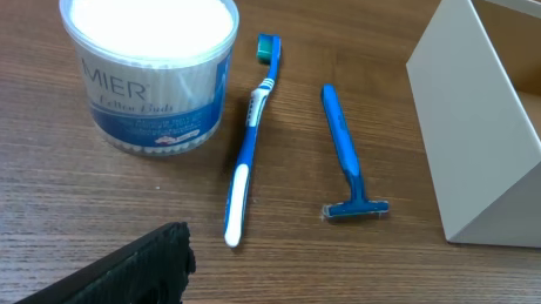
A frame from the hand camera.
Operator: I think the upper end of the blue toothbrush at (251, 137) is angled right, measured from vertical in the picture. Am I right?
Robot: yes
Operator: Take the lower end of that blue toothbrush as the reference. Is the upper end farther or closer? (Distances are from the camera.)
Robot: farther
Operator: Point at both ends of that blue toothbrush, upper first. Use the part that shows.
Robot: (276, 35) and (225, 246)
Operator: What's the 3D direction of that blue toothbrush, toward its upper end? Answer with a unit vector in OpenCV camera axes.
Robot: (0.14, -0.79, 0.60)
